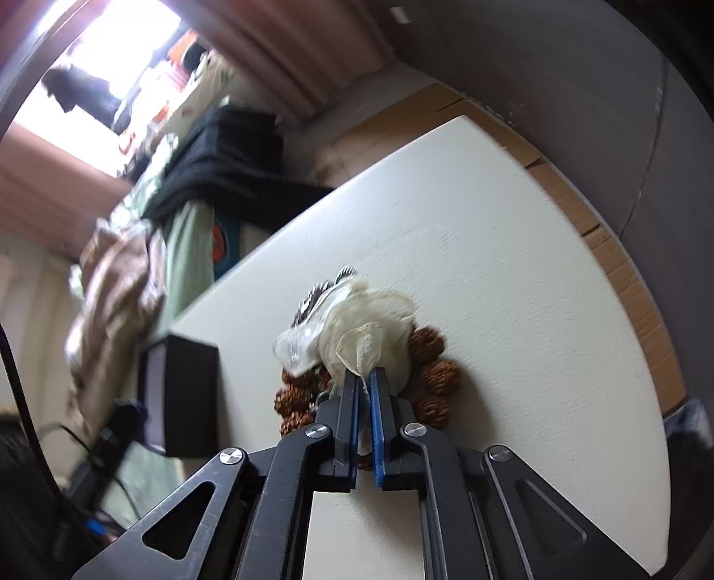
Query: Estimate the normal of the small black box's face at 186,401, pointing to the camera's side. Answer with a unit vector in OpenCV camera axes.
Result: (0.87, -0.30, -0.39)
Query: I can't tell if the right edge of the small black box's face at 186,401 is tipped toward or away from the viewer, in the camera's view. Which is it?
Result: Away from the viewer
